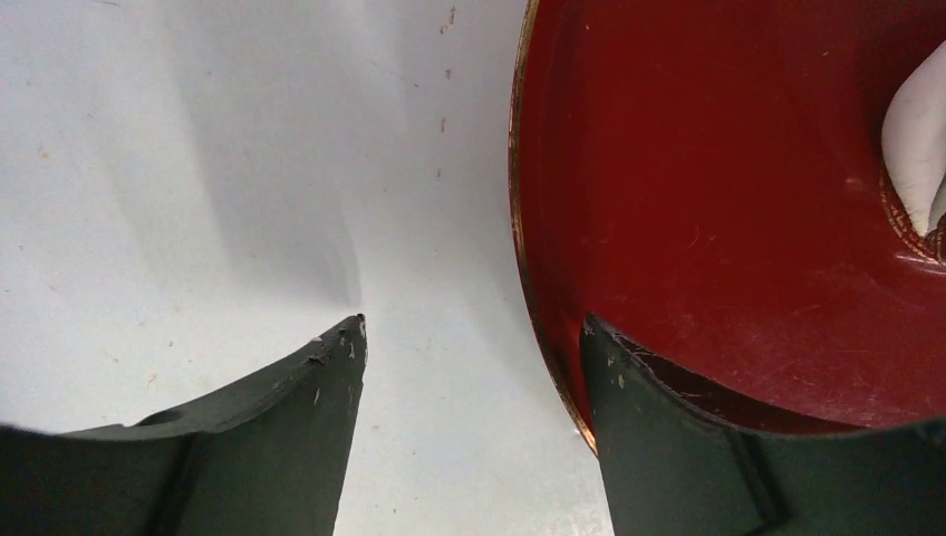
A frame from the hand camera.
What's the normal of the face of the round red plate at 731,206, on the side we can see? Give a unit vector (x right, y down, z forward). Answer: [0.01, 0.18, -0.98]
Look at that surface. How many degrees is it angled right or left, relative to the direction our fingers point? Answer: right by 1°
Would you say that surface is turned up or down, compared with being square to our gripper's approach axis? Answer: up
